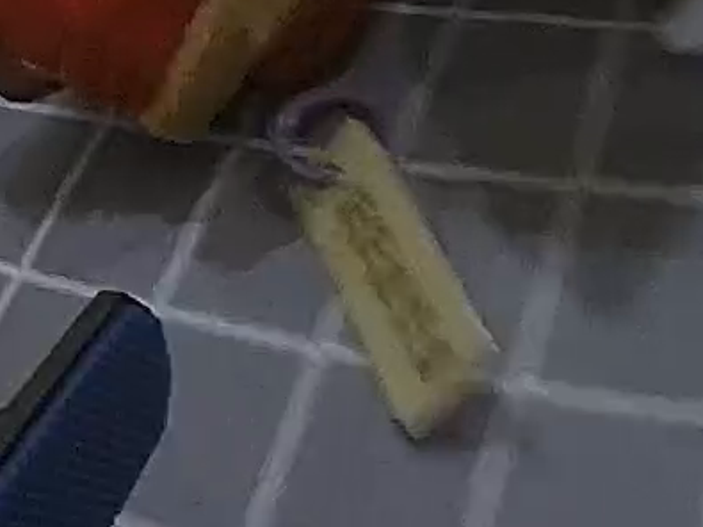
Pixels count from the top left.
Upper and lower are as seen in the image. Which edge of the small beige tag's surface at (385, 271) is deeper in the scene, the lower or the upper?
the upper edge
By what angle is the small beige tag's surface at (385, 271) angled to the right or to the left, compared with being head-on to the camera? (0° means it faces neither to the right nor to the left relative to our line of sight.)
to the left by 23 degrees
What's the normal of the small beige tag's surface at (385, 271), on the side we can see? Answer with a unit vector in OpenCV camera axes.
x=-0.36, y=-0.54, z=-0.76
